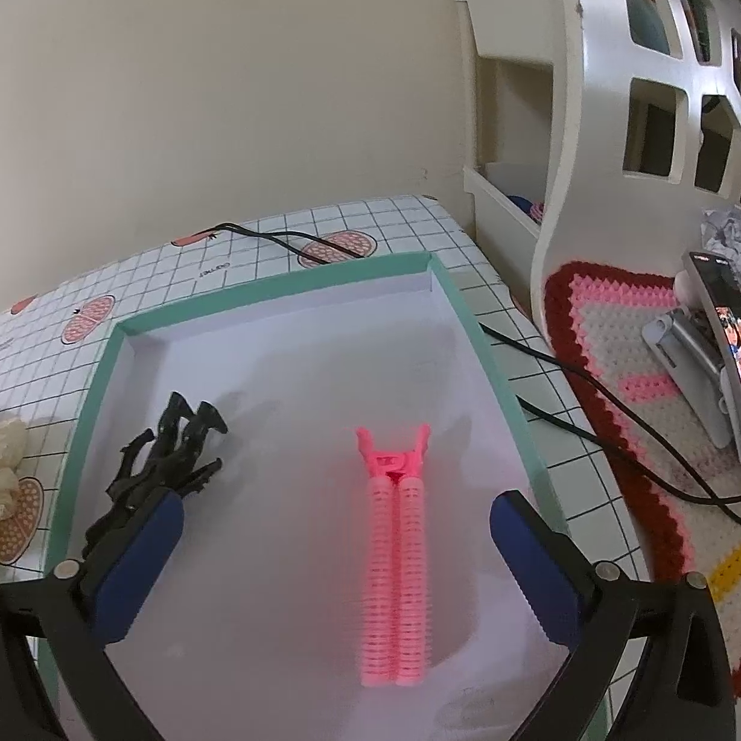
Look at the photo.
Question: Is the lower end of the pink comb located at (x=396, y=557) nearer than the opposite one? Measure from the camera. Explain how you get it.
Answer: Ends: lower (x=390, y=685); upper (x=396, y=425)
Axis, upper to lower (right, down, forward): [-0.01, 0.80, -0.60]
Result: Yes.

